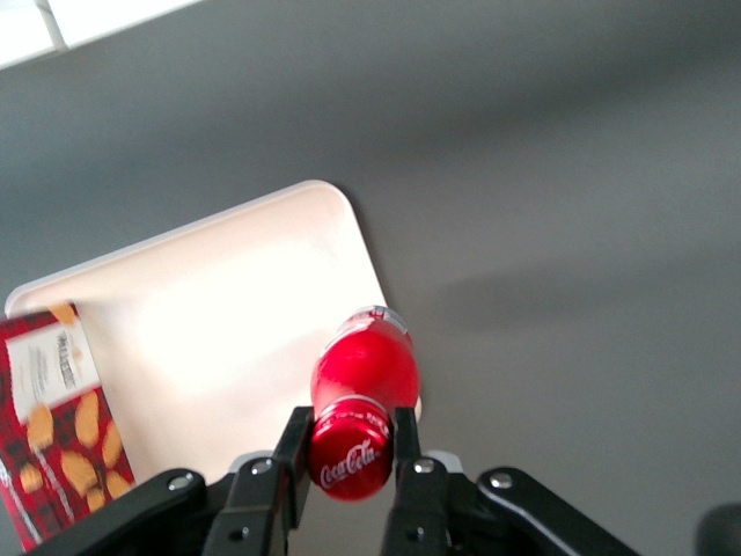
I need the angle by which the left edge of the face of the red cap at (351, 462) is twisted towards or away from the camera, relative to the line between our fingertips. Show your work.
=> Normal (right, down, forward): (-0.01, 0.09, -1.00)
Line between the fingertips: (1.00, -0.02, -0.02)
Result: 0°
